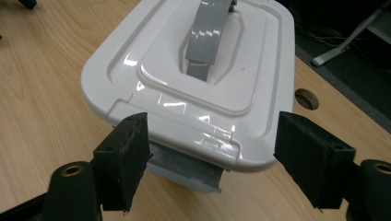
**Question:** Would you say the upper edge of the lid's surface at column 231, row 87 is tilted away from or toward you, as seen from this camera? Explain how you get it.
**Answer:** Normal (right, down, forward): x=0.22, y=-0.51, z=-0.83
Result: Away from me.

